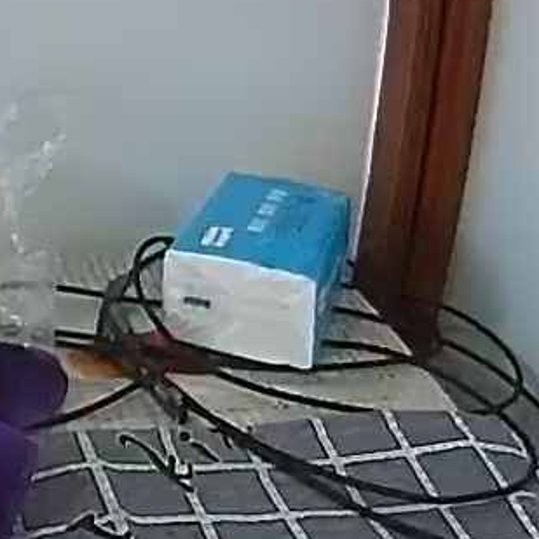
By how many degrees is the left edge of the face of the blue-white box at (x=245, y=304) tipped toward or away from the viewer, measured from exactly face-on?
Away by 14°
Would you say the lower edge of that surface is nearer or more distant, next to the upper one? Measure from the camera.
More distant
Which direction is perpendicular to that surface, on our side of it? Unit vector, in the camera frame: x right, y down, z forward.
(-0.20, 0.33, -0.93)
